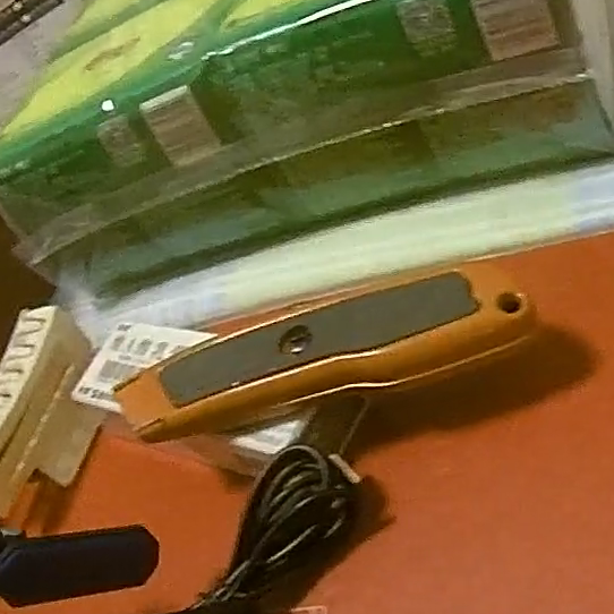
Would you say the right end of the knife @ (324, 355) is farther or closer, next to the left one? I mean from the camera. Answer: closer
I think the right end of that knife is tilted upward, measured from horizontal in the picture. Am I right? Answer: yes
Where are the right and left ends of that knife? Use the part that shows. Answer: (531, 299) and (121, 418)
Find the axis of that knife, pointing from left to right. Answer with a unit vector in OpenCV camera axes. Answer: (0.91, -0.26, -0.32)
